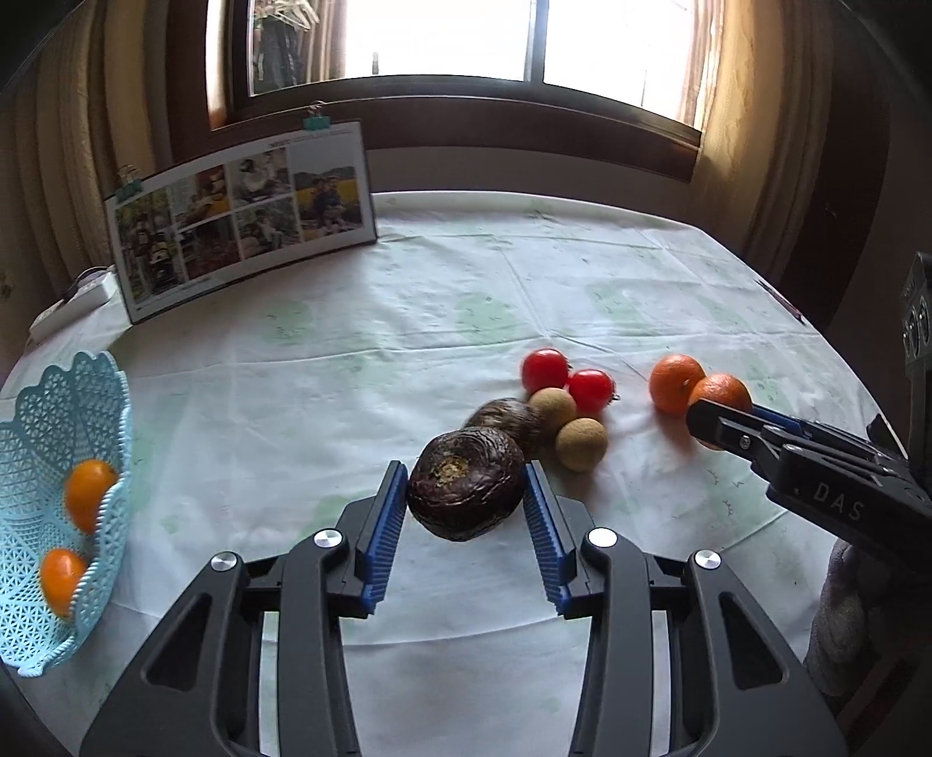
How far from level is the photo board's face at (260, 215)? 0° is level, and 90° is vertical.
72 degrees
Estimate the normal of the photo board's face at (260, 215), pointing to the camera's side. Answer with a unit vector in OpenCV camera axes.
x=0.51, y=0.37, z=-0.78
